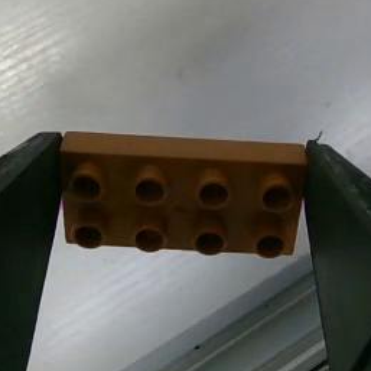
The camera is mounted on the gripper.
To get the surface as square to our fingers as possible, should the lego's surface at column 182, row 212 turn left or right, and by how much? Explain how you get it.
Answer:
Normal (right, down, forward): x=-0.03, y=0.52, z=-0.85
Fingers: x=0.03, y=-0.87, z=0.50
Result: Turn it left by 1°.
